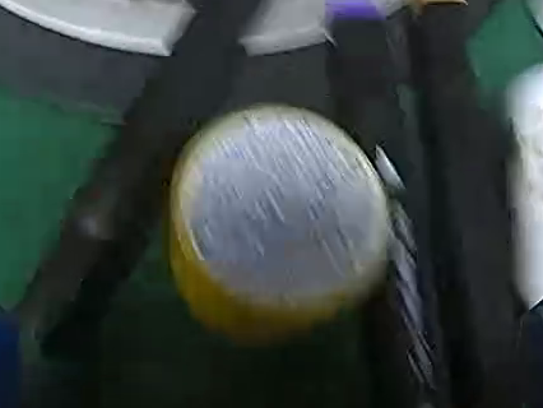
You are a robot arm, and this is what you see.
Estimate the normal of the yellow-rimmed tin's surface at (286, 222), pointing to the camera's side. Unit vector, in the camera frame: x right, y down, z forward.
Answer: [0.17, -0.33, -0.93]
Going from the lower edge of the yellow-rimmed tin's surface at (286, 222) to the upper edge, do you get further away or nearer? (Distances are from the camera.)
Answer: further away
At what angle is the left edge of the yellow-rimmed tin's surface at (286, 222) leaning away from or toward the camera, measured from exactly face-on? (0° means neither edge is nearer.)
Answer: toward by 11 degrees
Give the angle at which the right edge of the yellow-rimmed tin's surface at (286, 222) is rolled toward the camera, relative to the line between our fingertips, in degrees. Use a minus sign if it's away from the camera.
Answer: -8
